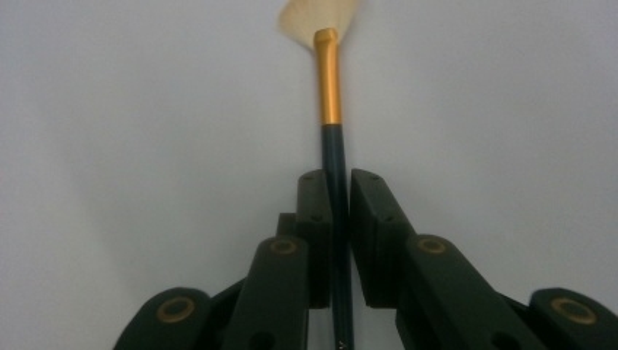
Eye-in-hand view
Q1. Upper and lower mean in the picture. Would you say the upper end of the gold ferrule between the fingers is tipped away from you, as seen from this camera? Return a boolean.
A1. true

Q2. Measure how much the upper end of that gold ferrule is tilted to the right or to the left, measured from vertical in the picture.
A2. 4° to the left

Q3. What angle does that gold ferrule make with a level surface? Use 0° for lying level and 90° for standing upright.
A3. 2°

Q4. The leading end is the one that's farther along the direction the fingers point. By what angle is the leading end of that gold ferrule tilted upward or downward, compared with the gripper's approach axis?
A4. 67° upward

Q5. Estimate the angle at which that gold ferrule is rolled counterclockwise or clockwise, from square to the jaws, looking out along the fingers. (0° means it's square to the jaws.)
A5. 4° counterclockwise

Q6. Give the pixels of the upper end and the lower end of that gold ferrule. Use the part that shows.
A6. 325,28 and 331,123

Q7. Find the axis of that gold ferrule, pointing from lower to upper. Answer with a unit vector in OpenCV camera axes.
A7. (-0.06, -0.99, 0.09)

